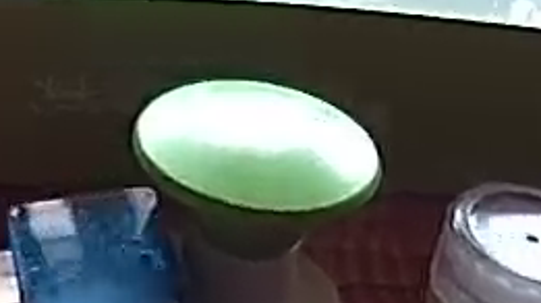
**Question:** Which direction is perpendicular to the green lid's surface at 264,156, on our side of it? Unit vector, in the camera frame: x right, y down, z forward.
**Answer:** (0.15, -0.81, -0.56)

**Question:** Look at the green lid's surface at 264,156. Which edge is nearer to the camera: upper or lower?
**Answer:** The lower edge.

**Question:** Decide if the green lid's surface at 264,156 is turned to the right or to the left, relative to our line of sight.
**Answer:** To the right.

